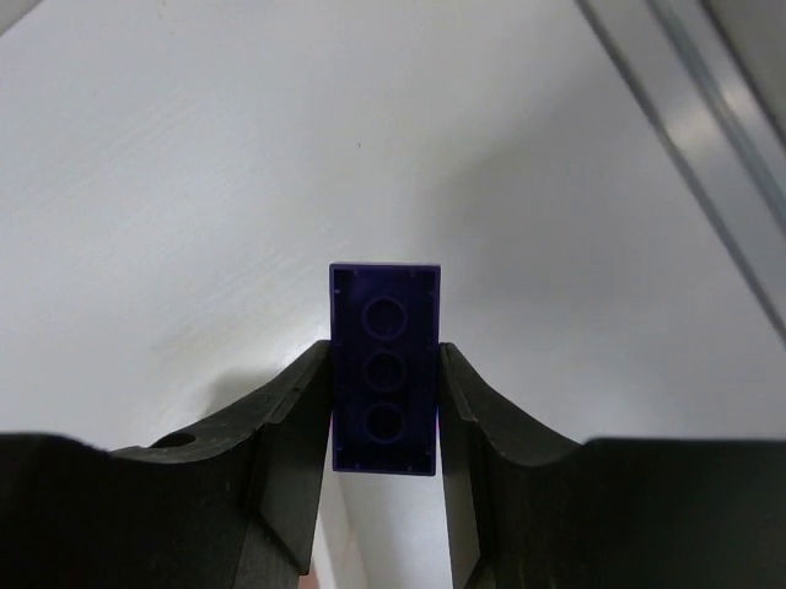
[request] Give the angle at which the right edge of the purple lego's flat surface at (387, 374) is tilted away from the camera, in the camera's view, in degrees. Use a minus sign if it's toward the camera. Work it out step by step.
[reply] Normal (right, down, forward): x=-0.09, y=0.03, z=-0.99
Result: -6
